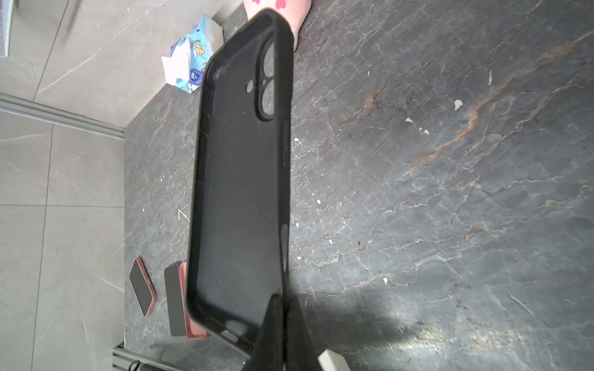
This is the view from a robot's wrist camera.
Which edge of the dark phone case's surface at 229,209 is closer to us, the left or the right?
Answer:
the right edge
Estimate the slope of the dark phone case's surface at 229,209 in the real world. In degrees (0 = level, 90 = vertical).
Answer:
6°
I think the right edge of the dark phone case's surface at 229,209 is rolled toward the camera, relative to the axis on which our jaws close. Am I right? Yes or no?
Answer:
yes
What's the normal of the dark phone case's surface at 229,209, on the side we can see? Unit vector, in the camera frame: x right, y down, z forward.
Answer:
(-0.59, -0.10, -0.80)
